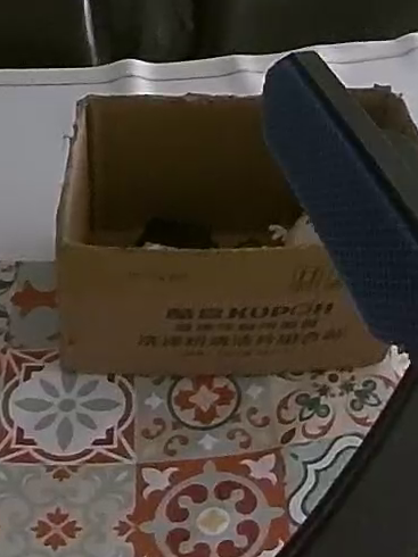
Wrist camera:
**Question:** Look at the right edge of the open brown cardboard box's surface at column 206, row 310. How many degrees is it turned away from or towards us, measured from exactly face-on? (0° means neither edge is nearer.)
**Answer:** Away from us by 1 degree.

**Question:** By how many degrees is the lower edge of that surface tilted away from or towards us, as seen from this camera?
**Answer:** Away from us by 55 degrees.

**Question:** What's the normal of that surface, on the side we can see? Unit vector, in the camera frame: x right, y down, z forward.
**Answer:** [0.02, 0.79, -0.61]

